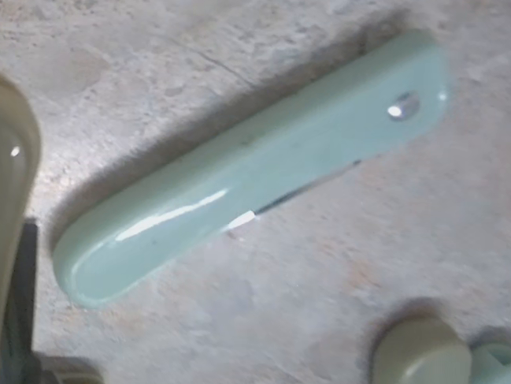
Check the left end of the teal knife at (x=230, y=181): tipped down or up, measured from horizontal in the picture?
down
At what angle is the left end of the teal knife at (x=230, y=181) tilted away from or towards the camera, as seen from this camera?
10° towards the camera
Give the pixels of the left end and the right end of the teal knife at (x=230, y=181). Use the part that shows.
(x=55, y=275) and (x=453, y=62)
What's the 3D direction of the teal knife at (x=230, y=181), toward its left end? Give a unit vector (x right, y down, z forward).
(-0.85, 0.50, -0.18)
